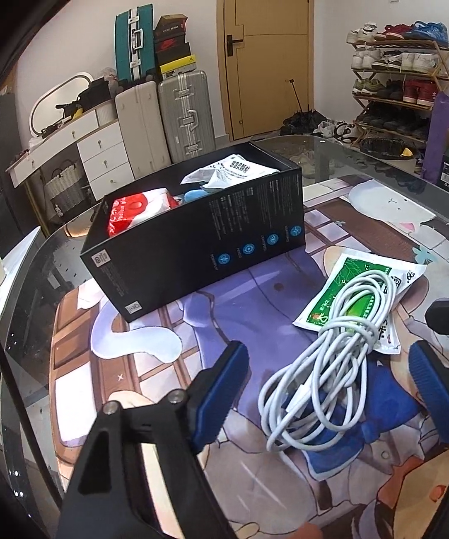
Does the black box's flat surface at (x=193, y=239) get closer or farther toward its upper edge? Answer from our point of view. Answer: closer
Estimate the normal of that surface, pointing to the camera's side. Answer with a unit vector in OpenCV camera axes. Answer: x=0.26, y=0.58, z=-0.77
